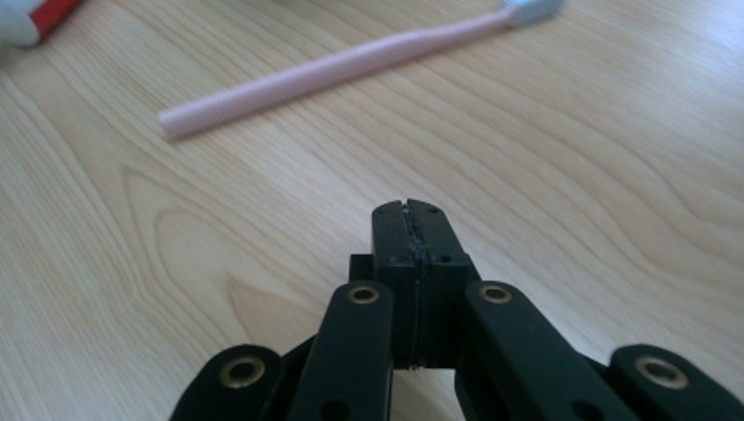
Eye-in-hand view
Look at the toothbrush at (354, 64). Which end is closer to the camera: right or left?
left
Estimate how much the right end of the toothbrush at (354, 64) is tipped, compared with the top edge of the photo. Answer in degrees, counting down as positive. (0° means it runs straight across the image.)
-17
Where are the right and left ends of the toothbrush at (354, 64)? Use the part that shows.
(562, 1) and (161, 124)
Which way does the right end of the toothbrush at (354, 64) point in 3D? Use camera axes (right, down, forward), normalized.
x=0.94, y=-0.33, z=0.10
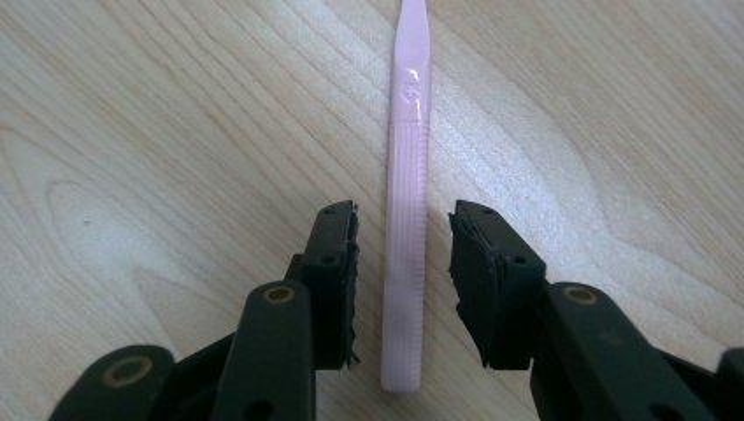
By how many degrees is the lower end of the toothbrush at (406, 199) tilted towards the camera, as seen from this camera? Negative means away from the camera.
0
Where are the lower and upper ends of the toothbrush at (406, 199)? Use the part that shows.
(399, 392) and (413, 0)
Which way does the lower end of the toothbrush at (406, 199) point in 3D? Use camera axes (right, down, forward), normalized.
x=-0.03, y=1.00, z=0.03
